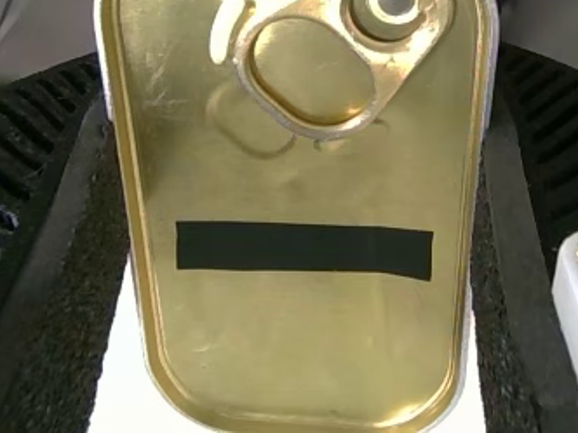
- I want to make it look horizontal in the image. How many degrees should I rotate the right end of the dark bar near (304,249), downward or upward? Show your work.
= Ends: right (432,253); left (174,244)
Result: turn it up by 2°
